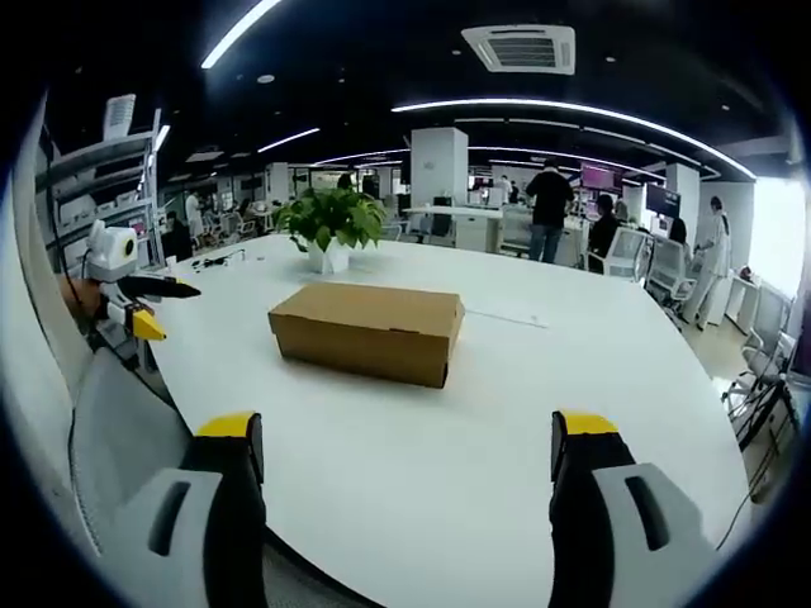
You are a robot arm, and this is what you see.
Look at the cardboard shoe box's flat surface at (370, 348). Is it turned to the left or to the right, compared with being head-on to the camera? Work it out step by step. Normal (right, down, forward): x=-0.26, y=0.44, z=-0.86
Result: to the left
